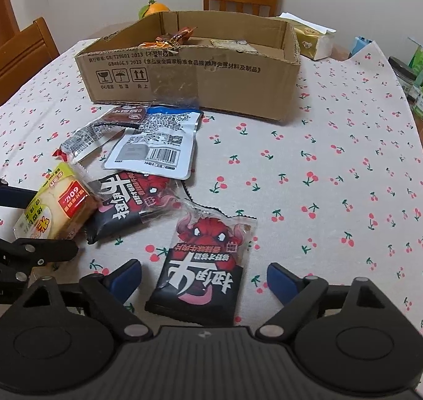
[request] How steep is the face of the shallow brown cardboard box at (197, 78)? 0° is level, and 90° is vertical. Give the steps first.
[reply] Normal (right, down, forward): [-0.23, 0.83, -0.51]
Up: [0.02, -0.52, -0.85]
Result: 90°
